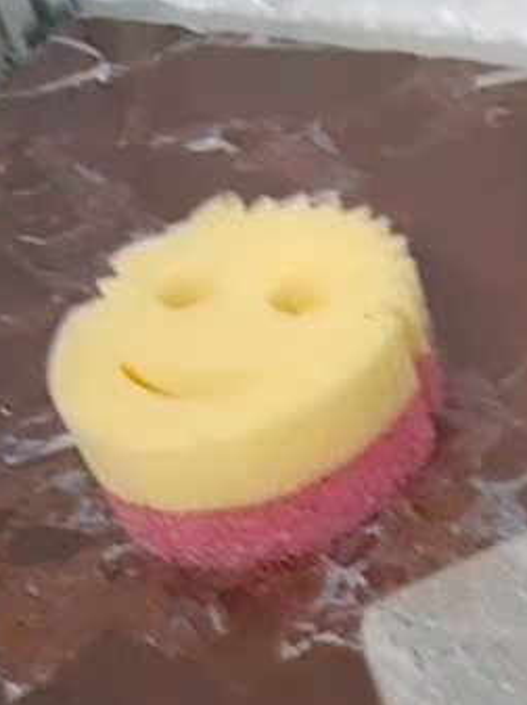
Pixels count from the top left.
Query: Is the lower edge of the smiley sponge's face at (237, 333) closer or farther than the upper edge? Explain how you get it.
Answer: Normal (right, down, forward): [-0.31, -0.78, -0.54]
Result: Closer.
